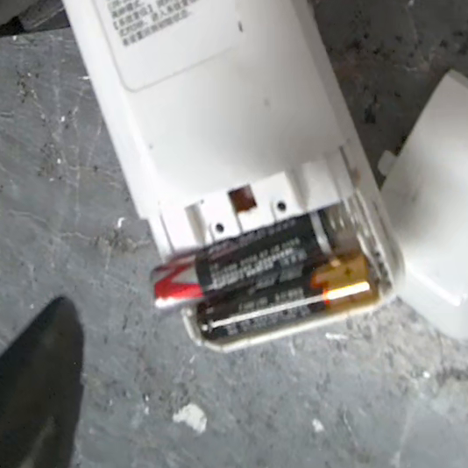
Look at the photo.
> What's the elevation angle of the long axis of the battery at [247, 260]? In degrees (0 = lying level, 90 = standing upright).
18°.
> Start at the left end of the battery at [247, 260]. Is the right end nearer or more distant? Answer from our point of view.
Nearer.
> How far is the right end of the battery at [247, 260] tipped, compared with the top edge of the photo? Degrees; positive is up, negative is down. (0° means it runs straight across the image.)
20
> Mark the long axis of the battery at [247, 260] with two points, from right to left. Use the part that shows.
[335, 228] and [153, 294]
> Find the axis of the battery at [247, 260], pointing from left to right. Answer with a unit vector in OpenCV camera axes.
[0.91, -0.28, -0.31]
